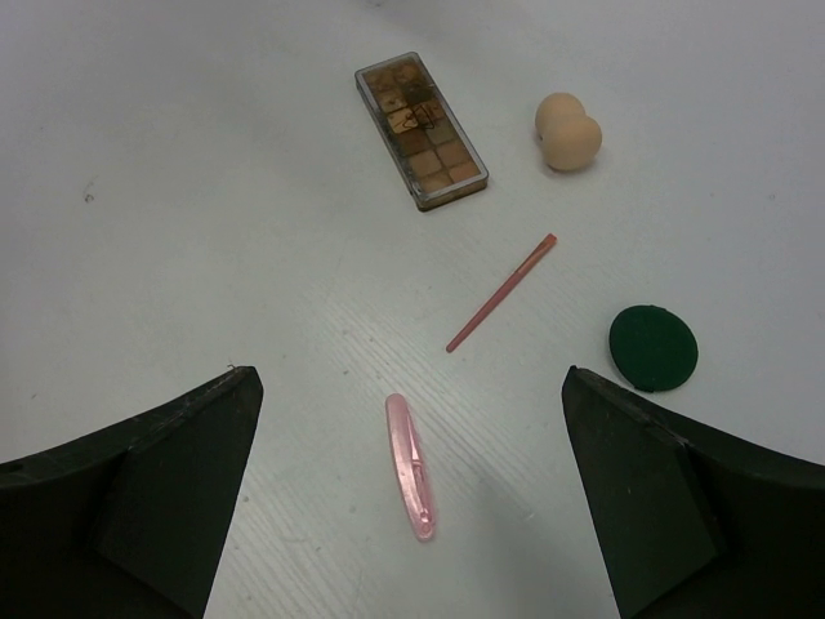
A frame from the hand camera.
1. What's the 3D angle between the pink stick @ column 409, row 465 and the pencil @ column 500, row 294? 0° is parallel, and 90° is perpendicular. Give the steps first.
Ends: upper column 393, row 394; lower column 427, row 541
Axis, lower to upper (right, down, forward): [-0.24, -0.89, 0.38]
Other ends: upper column 554, row 235; lower column 448, row 351
Other axis, lower to upper: [0.68, -0.70, 0.23]
Result: 56 degrees
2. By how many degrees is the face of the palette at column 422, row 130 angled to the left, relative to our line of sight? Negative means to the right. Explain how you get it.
Normal (right, down, forward): [-0.05, -0.35, -0.94]
Result: 3
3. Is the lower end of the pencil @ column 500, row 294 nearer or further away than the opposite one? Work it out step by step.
Ends: lower column 448, row 351; upper column 554, row 235
Axis, upper to lower (right, down, forward): [-0.68, 0.70, -0.23]
Result: nearer
